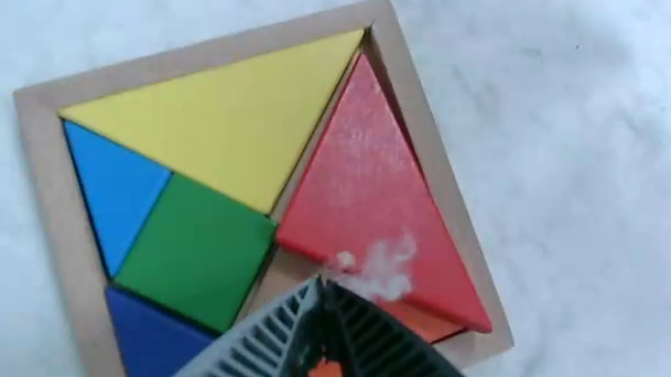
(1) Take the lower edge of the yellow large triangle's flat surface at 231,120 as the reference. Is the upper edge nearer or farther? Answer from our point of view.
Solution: farther
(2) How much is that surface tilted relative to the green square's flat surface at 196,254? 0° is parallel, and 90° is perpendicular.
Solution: 1 degree
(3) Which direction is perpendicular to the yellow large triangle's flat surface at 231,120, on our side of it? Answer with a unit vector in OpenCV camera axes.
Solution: x=0.08, y=-0.18, z=-0.98
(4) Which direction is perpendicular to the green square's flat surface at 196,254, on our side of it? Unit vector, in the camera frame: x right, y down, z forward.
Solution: x=0.08, y=-0.20, z=-0.98
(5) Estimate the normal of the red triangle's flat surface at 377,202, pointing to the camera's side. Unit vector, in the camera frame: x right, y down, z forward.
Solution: x=0.12, y=-0.28, z=-0.95
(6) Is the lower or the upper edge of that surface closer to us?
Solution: lower
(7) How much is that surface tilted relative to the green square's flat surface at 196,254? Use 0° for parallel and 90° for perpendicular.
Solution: 6 degrees
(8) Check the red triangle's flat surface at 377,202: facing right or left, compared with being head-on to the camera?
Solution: right
